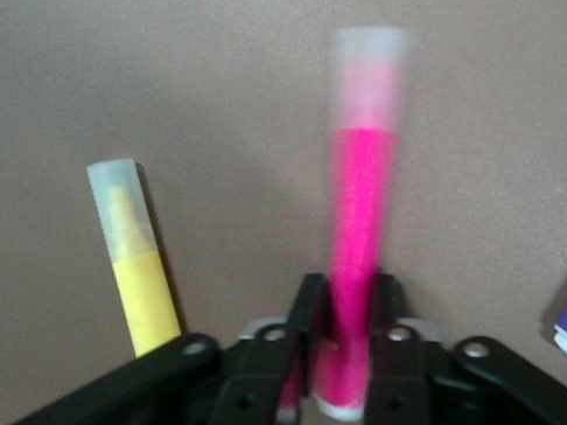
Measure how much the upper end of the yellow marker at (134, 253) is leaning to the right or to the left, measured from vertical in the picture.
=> To the left by 15°.
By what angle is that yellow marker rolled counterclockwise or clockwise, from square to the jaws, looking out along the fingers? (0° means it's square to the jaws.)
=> Counterclockwise by 18°.
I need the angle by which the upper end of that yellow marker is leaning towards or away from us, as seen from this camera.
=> Away from us by 4°.
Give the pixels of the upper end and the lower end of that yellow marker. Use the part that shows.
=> (109, 161) and (159, 347)
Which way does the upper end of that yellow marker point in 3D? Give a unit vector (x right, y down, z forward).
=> (-0.30, -0.95, 0.05)
